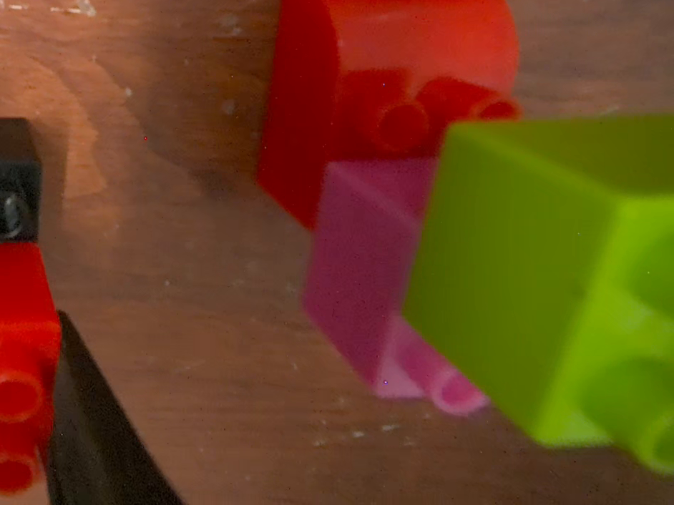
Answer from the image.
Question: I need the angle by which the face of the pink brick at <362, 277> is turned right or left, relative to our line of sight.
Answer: 52° left

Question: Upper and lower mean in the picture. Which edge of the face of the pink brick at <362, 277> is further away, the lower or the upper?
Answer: the lower edge

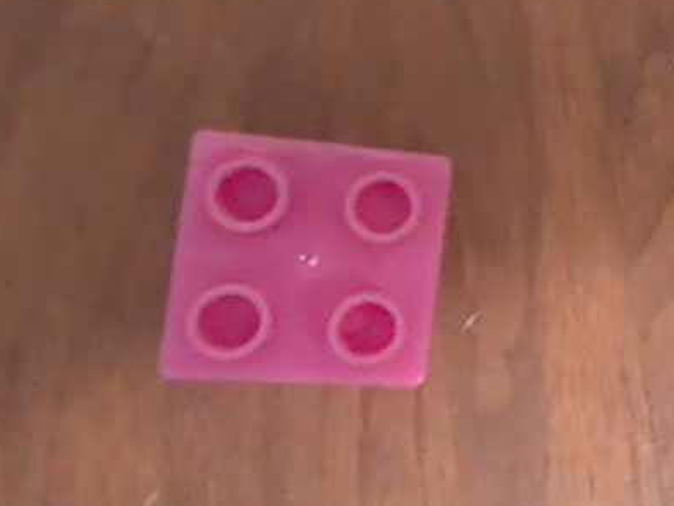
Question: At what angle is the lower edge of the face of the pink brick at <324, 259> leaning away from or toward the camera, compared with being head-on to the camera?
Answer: 4° away from the camera

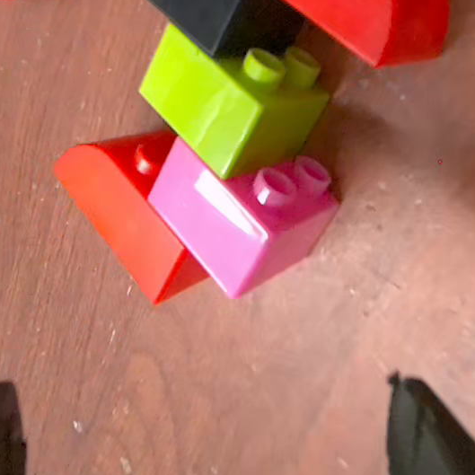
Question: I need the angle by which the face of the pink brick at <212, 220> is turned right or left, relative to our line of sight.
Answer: 37° left

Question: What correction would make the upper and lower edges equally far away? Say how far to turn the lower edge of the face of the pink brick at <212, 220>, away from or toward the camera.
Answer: turn it 14° toward the camera

